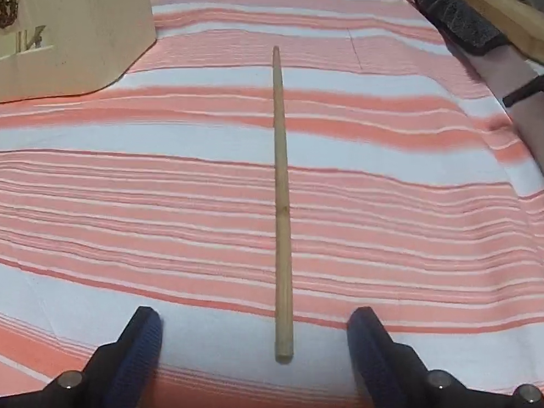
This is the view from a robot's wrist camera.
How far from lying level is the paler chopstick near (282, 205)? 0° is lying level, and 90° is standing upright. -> 0°
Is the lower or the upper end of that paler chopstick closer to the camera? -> the lower end
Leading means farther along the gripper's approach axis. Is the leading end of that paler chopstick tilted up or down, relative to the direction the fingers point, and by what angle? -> up by 37°
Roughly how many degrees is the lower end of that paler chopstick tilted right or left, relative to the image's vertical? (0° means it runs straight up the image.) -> right by 1°
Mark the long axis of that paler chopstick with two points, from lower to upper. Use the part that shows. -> (283, 364) and (276, 46)
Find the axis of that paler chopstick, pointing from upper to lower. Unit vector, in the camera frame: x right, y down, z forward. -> [0.00, 0.76, -0.65]
